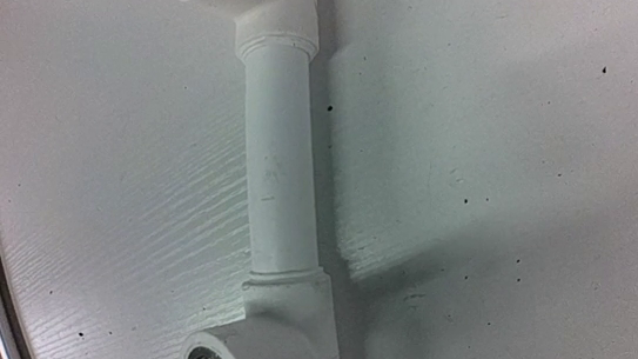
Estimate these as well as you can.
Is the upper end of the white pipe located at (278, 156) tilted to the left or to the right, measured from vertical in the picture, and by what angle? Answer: left by 3°
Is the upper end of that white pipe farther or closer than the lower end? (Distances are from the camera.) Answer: farther
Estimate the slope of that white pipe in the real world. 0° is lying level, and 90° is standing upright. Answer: 1°
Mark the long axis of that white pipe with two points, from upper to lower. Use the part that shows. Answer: (275, 39) and (287, 273)
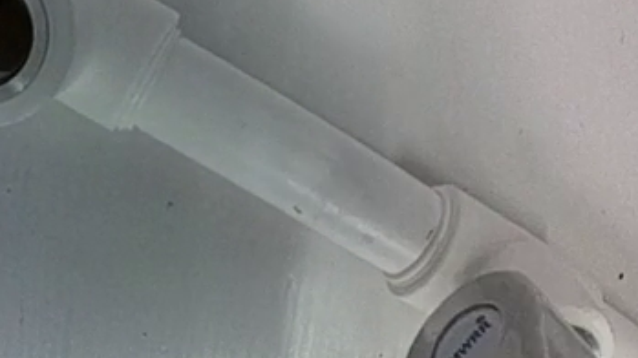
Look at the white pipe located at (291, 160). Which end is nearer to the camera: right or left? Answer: left
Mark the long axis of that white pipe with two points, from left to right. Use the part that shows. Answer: (154, 77) and (426, 246)
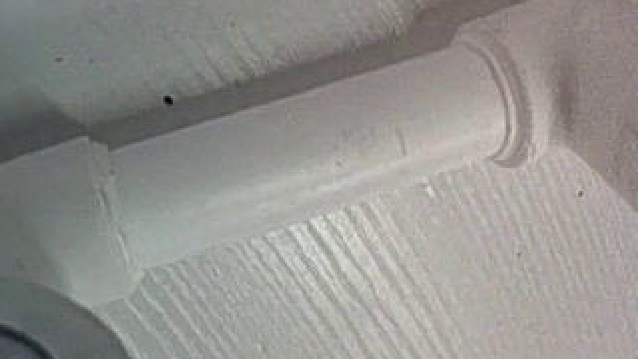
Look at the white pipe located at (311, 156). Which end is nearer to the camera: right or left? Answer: left
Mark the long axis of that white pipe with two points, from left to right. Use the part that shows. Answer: (119, 218) and (501, 89)
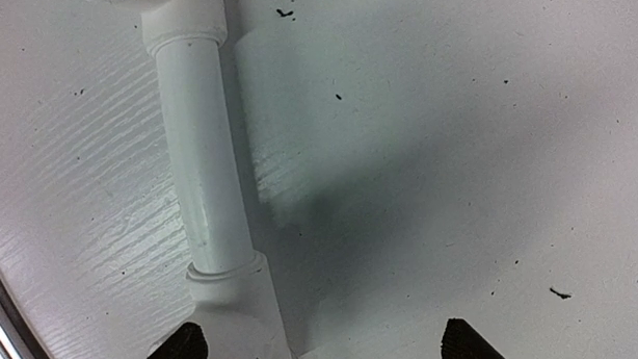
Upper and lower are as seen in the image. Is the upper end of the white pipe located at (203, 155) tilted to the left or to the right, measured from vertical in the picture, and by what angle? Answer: left by 10°
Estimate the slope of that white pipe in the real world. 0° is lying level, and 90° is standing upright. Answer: 1°
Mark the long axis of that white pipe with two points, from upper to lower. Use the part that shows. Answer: (187, 38) and (228, 271)
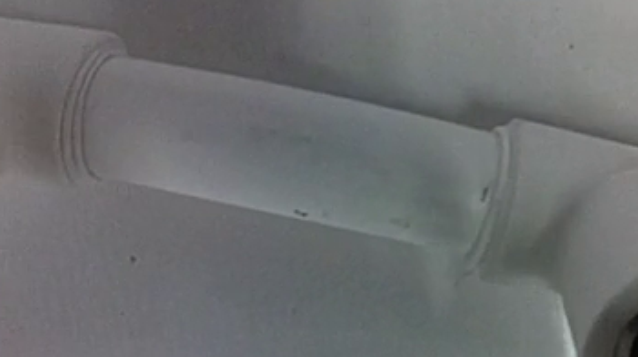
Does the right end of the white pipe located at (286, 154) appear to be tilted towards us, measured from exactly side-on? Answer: yes
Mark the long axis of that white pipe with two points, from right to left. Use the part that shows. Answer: (488, 203) and (83, 110)
